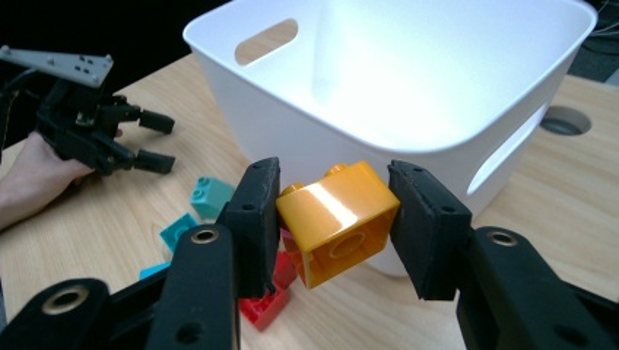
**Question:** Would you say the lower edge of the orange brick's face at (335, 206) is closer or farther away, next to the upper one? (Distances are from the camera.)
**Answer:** closer

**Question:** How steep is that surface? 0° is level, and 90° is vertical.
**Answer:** 9°

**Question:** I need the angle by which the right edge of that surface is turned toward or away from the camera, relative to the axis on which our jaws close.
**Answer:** 2° toward the camera

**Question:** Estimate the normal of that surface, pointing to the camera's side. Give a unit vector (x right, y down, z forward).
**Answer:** [-0.02, -0.61, -0.79]

